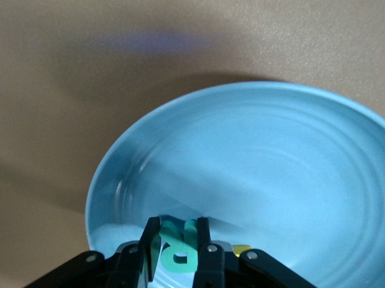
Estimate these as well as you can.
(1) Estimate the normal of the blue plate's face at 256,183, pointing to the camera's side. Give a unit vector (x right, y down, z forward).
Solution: x=-0.10, y=0.38, z=-0.92
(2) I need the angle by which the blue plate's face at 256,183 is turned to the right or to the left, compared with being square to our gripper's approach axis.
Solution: 6° to the left
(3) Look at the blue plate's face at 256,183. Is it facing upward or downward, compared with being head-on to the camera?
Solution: Downward
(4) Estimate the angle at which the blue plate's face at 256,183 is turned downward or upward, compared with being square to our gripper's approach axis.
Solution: 16° downward
